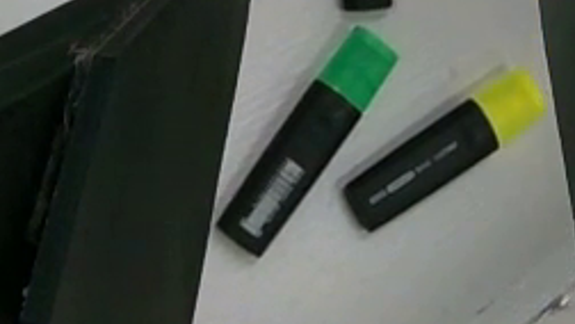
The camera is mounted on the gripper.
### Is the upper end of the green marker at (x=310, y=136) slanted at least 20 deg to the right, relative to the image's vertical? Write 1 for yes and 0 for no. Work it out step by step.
Ends: upper (x=379, y=38); lower (x=235, y=242)
Result: 1

